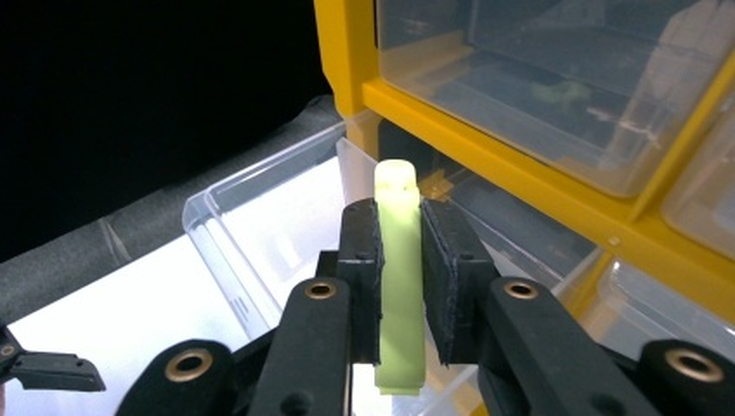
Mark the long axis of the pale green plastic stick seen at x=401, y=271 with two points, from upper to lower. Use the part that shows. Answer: x=397, y=159 and x=405, y=394
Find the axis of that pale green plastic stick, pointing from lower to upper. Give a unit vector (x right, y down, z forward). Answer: x=0.00, y=-0.94, z=0.33
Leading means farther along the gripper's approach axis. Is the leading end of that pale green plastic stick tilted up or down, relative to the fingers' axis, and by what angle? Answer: 53 degrees up
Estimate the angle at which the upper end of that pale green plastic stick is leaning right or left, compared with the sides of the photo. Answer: 2 degrees left
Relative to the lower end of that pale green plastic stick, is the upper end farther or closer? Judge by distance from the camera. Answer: farther
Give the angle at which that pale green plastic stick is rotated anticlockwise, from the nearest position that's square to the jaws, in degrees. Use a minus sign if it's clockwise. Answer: 0
